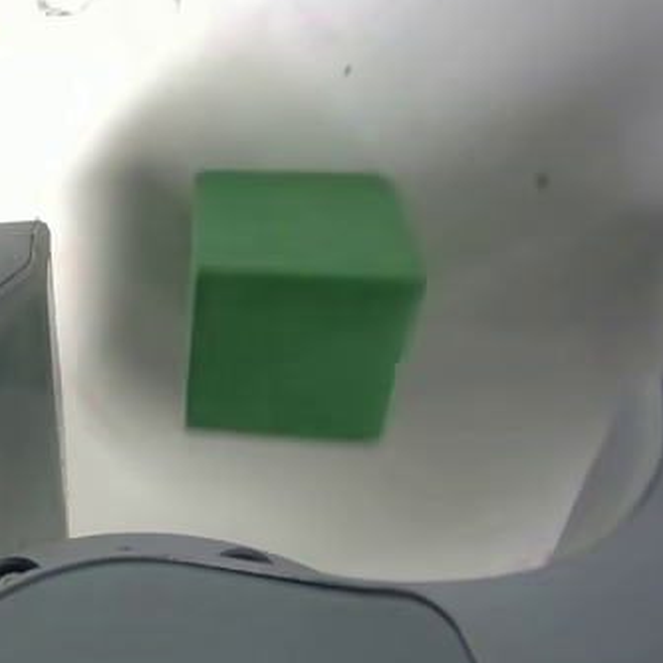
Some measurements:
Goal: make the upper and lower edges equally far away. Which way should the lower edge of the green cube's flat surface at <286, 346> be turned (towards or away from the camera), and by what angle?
turn it 37° towards the camera
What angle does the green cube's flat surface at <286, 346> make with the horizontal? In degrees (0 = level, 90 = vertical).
1°
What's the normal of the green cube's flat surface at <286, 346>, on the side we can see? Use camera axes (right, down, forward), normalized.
x=0.11, y=0.59, z=-0.80
